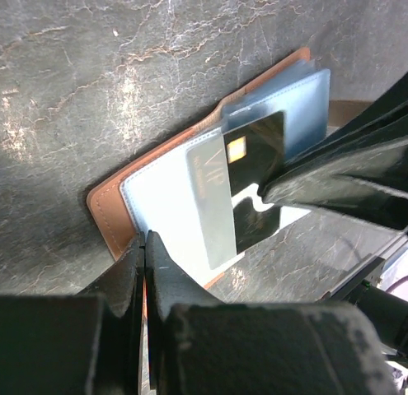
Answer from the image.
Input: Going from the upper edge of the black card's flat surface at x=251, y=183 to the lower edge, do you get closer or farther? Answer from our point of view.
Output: farther
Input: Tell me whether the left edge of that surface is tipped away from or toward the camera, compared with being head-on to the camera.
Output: toward
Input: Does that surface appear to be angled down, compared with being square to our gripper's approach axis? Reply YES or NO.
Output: NO
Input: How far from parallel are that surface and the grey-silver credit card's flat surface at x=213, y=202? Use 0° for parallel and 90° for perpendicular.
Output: 2 degrees
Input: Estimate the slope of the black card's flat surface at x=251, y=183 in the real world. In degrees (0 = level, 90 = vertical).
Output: 11 degrees
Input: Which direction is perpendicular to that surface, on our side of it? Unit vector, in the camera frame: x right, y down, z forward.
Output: x=0.59, y=0.40, z=-0.70
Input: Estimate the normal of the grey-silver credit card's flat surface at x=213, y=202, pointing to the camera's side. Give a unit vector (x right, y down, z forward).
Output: x=0.56, y=0.41, z=-0.72
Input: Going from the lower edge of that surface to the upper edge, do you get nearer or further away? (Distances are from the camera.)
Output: nearer
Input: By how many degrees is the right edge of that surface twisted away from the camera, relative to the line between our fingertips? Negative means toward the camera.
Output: 26
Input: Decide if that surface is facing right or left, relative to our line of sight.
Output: right
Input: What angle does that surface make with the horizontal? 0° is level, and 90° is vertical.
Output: 13 degrees
